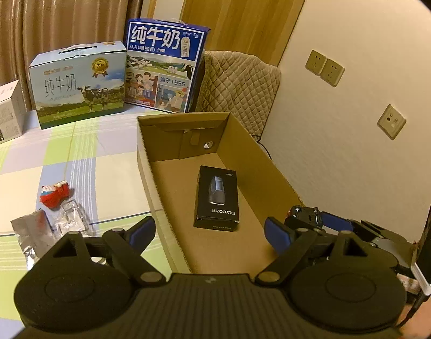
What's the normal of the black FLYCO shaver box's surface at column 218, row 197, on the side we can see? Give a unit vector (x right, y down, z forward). (0.25, -0.66, -0.71)
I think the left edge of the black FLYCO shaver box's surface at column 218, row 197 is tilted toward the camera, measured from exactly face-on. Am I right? yep
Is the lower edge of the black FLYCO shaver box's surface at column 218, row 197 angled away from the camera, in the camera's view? nope
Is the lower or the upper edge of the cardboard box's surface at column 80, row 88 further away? the lower edge
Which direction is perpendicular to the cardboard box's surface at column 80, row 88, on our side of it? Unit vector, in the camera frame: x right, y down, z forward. (0.51, 0.71, -0.49)
